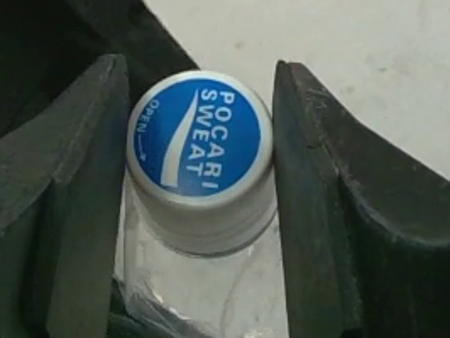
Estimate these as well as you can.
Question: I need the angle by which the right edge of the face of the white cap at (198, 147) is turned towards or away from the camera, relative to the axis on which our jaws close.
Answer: 0°.

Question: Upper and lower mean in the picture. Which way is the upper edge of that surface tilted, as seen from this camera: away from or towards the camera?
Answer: Away.

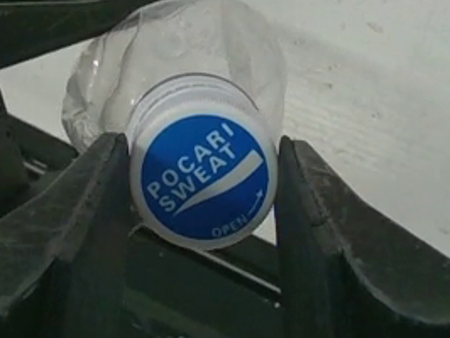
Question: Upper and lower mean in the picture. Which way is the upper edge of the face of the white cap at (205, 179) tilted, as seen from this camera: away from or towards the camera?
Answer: Towards.

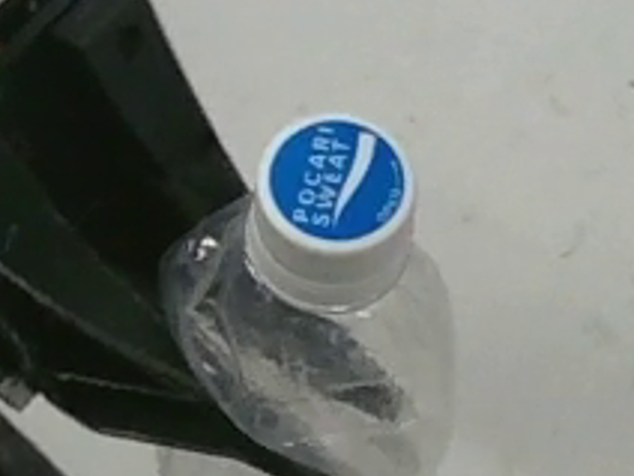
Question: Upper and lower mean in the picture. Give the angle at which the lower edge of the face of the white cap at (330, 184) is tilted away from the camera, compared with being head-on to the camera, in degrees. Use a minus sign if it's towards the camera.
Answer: -27

